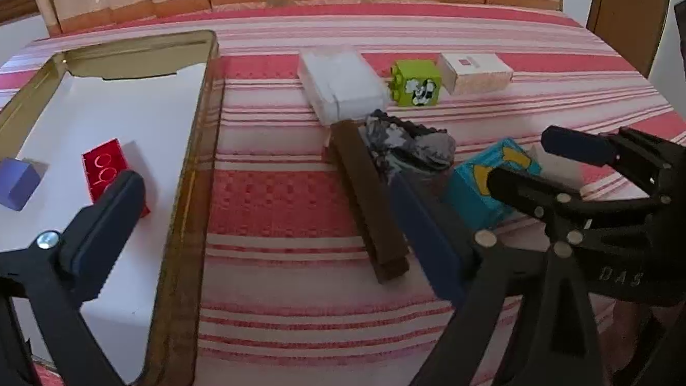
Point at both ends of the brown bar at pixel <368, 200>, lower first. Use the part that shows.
<396, 277> and <337, 122>

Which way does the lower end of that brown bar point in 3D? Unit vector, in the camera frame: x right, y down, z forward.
(0.32, 0.88, -0.35)

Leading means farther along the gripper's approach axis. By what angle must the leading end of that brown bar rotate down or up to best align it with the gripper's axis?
turn it down by 30 degrees

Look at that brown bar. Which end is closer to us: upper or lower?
lower

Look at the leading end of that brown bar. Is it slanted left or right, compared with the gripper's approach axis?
left

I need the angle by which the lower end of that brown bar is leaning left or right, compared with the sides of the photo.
right by 21 degrees

